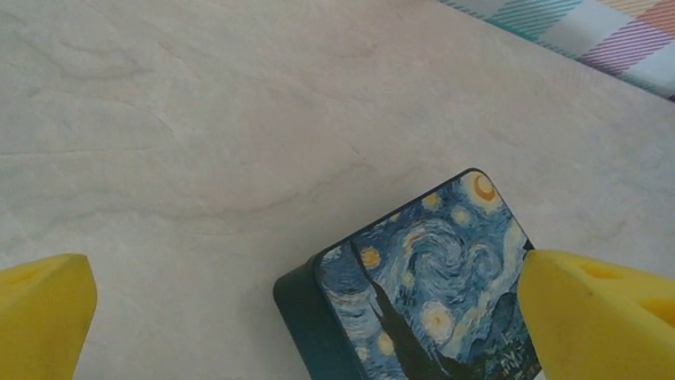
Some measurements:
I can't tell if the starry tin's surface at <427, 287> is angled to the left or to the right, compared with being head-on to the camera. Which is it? Right.
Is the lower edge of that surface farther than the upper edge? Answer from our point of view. No.
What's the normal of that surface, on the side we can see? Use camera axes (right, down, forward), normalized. [0.46, -0.34, -0.82]
